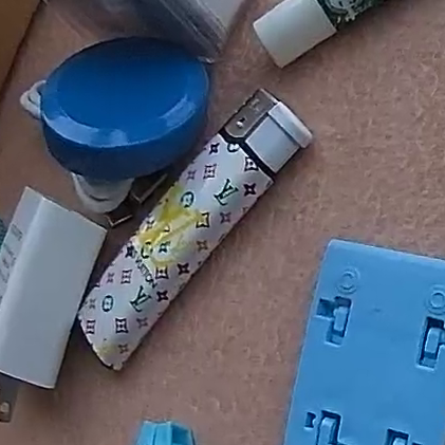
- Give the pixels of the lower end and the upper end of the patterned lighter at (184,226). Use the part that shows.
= (93,354) and (287,107)
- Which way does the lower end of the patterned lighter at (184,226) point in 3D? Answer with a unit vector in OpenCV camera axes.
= x=-0.65, y=0.74, z=0.16
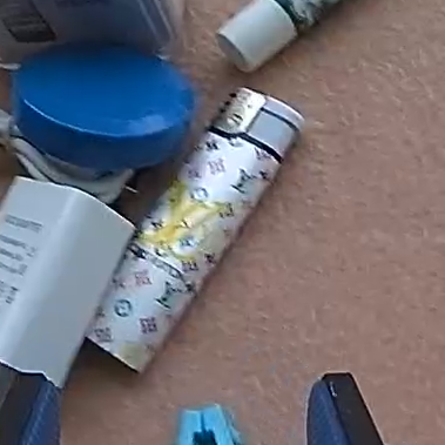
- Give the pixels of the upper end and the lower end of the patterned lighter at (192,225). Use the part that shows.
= (272,95) and (112,355)
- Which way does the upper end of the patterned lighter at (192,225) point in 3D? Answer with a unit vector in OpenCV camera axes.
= x=0.51, y=-0.84, z=0.20
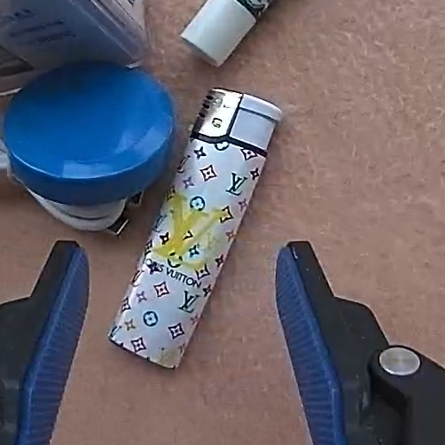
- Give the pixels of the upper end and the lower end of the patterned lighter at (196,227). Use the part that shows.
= (249,94) and (140,359)
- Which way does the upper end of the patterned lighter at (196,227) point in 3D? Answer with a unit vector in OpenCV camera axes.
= x=0.37, y=-0.93, z=-0.03
